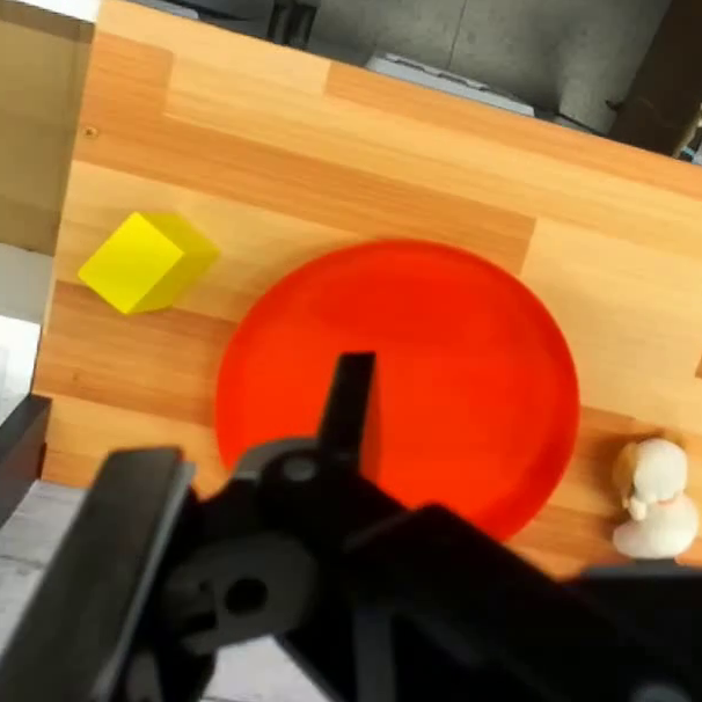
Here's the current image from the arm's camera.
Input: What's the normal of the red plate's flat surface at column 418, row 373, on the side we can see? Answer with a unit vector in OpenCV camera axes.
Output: x=-0.05, y=0.33, z=-0.94
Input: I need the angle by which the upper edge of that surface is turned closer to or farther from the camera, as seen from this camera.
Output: closer to the camera by 21 degrees
